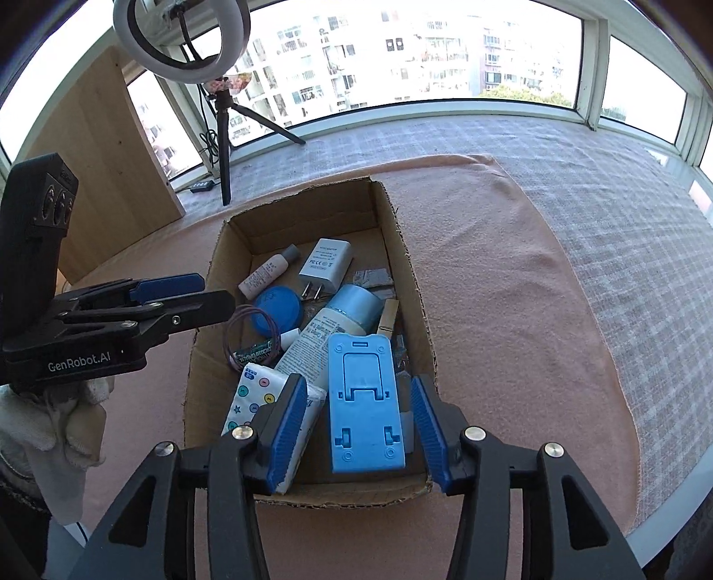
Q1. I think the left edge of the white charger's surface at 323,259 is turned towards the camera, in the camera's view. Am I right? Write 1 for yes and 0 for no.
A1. 0

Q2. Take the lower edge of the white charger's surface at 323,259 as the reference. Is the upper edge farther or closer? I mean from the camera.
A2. farther

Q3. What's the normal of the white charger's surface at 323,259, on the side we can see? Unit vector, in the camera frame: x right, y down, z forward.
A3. x=-0.19, y=-0.57, z=-0.80

